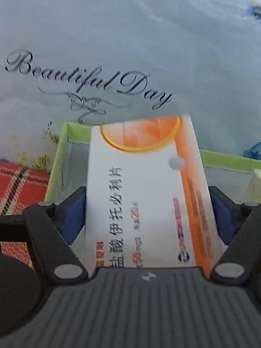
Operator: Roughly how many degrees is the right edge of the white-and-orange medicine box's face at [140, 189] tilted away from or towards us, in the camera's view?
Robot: 0 degrees
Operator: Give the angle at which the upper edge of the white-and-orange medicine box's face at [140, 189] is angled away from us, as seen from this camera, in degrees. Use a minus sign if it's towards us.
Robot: 29
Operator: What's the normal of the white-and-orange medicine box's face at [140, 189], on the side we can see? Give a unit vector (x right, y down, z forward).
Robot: (-0.02, -0.54, -0.84)
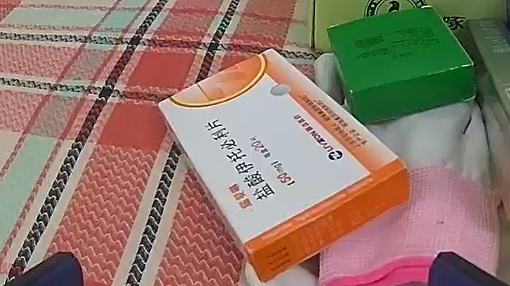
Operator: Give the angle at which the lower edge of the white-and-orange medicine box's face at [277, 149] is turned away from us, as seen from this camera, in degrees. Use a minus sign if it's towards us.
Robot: -49
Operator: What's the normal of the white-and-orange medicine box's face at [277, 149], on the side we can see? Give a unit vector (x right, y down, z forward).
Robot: (-0.24, -0.74, -0.62)
